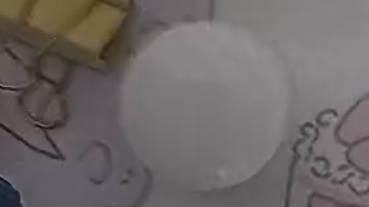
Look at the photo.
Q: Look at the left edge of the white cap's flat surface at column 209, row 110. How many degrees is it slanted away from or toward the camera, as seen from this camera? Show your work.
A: Normal (right, down, forward): [-0.17, 0.10, -0.98]
Result: away from the camera by 8 degrees
